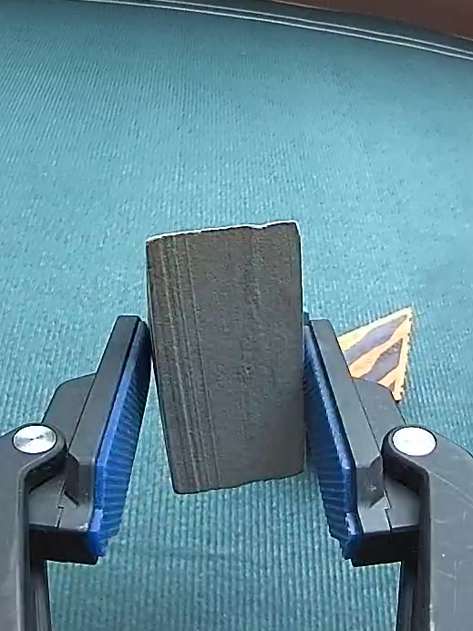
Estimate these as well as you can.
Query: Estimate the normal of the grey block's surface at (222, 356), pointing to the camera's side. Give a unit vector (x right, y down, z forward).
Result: [0.16, 0.31, -0.94]
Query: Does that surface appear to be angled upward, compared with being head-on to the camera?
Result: Nope.
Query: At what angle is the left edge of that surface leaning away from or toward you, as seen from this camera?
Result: Toward by 8 degrees.
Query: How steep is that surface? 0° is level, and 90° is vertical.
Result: 52 degrees.
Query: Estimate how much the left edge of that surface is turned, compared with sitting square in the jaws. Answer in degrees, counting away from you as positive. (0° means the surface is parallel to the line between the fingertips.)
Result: -7
